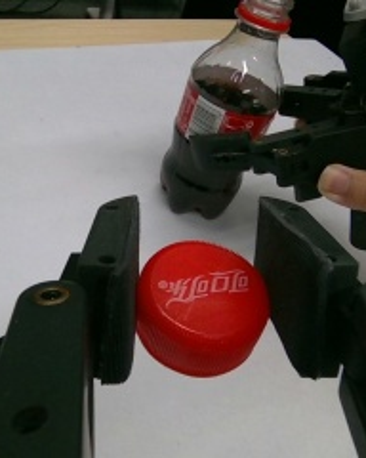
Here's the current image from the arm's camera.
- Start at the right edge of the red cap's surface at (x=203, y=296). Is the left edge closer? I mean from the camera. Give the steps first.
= Normal (right, down, forward): [0.16, -0.66, -0.74]
Result: Yes.
